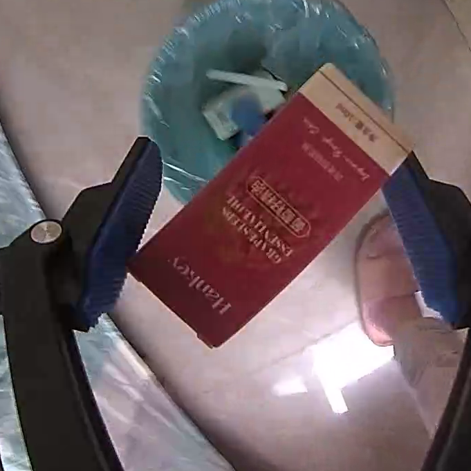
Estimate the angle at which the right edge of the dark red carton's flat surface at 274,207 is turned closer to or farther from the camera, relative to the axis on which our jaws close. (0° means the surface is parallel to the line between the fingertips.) farther by 2°
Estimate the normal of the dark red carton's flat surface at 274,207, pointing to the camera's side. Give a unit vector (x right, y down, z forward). (-0.03, 0.15, -0.99)
